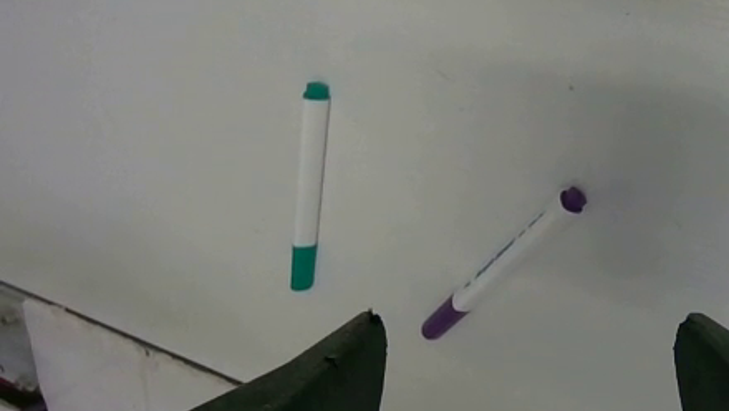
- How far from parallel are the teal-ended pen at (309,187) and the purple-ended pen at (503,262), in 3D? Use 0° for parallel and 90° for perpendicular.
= 32 deg
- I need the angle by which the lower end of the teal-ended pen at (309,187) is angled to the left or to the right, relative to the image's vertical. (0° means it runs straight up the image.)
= To the left by 4 deg
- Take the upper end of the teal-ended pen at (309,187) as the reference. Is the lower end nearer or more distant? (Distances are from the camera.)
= More distant
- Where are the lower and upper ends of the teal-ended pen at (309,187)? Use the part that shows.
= (302,291) and (317,82)
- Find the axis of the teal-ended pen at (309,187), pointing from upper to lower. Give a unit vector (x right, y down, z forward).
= x=-0.10, y=0.91, z=0.40
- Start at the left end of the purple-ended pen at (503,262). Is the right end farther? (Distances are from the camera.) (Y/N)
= N
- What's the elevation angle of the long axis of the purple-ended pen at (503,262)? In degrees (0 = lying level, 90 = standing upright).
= 3 deg
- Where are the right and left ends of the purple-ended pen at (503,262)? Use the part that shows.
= (581,190) and (423,336)
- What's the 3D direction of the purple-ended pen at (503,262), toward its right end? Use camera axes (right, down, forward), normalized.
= x=0.53, y=-0.63, z=-0.57
